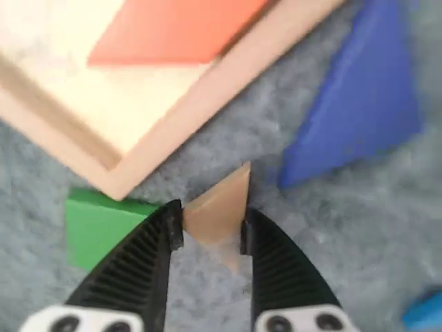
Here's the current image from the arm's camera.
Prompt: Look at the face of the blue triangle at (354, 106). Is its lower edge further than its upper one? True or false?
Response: True.

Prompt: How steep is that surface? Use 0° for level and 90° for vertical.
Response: 3 deg.

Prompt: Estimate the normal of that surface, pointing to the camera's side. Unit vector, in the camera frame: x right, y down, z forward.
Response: x=0.02, y=0.51, z=-0.86

